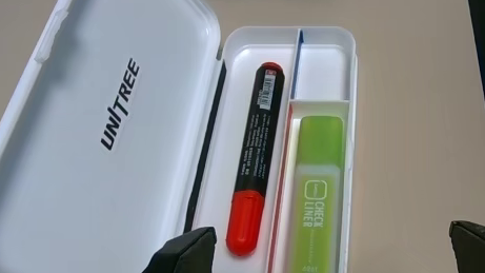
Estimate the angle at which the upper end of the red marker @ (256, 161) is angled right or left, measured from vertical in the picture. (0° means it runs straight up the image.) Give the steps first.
Ends: upper (273, 62); lower (240, 256)
Result: Right by 10 degrees
